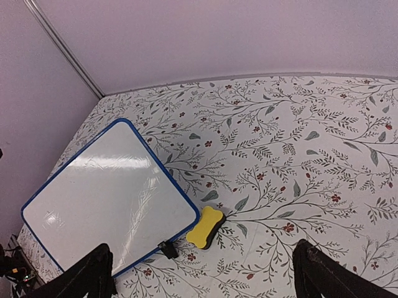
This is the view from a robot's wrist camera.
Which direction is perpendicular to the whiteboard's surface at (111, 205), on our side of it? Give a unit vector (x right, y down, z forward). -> [0.08, 0.04, -1.00]
